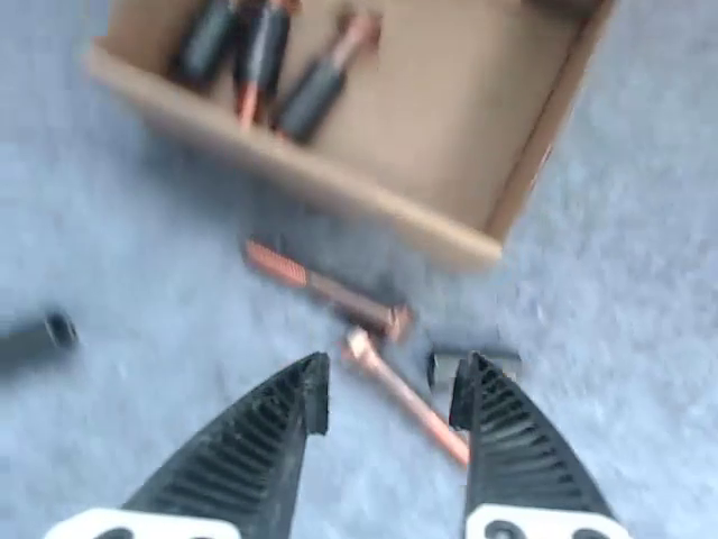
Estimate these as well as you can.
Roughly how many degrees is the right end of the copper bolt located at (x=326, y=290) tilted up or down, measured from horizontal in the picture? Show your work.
Ends: right (x=407, y=331); left (x=244, y=248)
Result: down by 27 degrees
